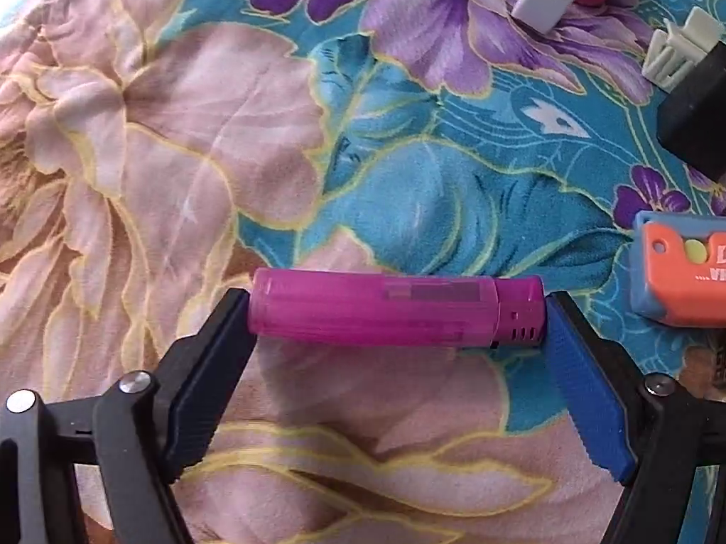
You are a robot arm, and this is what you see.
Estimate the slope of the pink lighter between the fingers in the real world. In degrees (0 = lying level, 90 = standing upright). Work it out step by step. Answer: Ends: right <544, 310>; left <249, 302>
Axis, left to right (right, down, forward): [1.00, 0.04, -0.06]
Up: [-0.01, -0.30, -0.95]
Result: 2°
